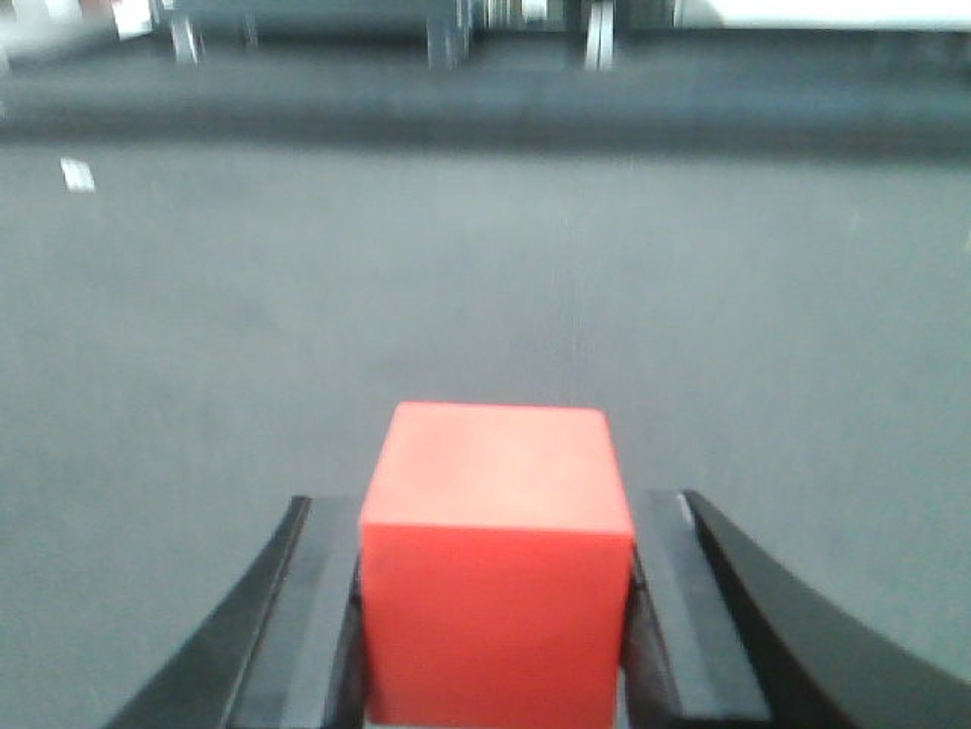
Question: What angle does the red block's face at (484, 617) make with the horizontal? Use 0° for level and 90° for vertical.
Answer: 78°

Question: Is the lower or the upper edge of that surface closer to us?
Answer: the upper edge

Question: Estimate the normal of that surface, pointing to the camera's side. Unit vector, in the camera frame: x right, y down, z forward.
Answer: [-0.02, 0.38, -0.93]

